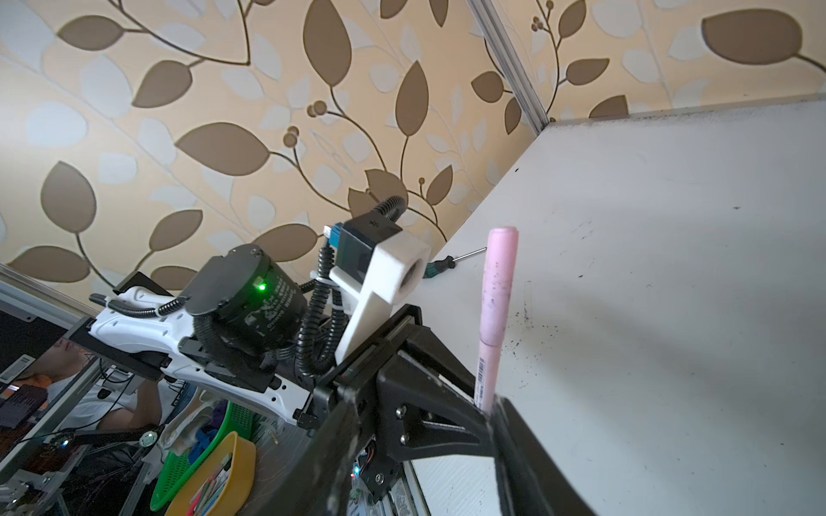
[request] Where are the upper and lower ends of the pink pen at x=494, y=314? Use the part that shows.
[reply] x=504, y=226 and x=483, y=412
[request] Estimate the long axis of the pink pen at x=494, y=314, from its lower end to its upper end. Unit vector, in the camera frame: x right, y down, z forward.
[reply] [-0.02, -0.90, -0.44]
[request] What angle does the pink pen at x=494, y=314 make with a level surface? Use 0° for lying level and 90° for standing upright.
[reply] 50°
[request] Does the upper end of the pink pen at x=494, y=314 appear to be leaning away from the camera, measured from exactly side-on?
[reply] no
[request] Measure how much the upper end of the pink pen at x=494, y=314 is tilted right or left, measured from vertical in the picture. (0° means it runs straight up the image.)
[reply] right by 6°
